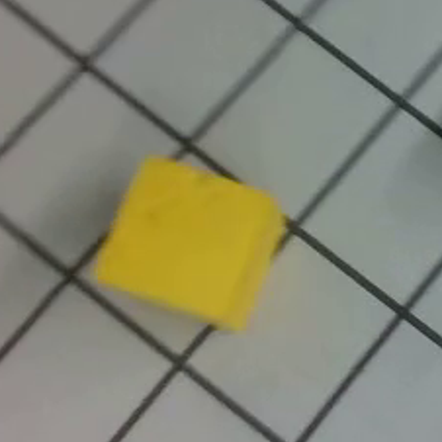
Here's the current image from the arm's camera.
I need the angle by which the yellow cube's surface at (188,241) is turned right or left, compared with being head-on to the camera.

left by 13°

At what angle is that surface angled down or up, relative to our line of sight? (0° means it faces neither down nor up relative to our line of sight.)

up by 14°

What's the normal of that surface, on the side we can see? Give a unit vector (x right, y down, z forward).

x=-0.19, y=-0.25, z=-0.95

